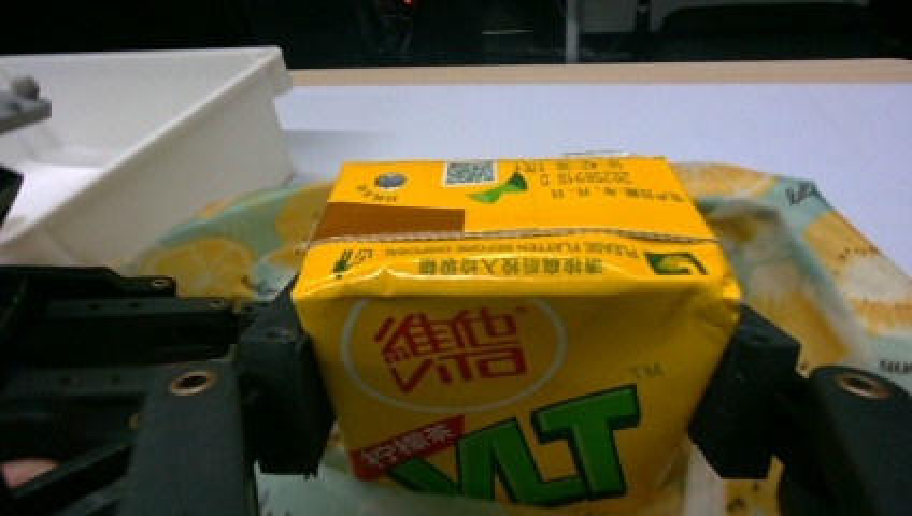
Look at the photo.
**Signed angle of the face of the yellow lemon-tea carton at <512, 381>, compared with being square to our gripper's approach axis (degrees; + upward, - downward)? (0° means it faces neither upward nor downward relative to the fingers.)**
-13

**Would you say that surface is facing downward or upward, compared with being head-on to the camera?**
down

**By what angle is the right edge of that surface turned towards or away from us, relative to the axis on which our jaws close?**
towards by 2°

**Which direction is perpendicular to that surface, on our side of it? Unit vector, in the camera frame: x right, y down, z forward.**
x=-0.04, y=0.51, z=-0.86

